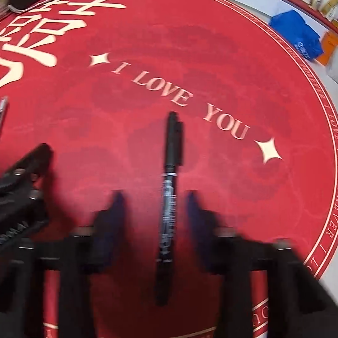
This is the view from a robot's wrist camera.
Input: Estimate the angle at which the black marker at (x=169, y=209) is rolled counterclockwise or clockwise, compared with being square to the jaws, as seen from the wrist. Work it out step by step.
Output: Ends: upper (x=175, y=111); lower (x=159, y=305)
Axis, lower to upper (right, down, forward): (0.07, -0.95, 0.30)
Fingers: (-0.07, -0.37, 0.93)
Result: 7° clockwise
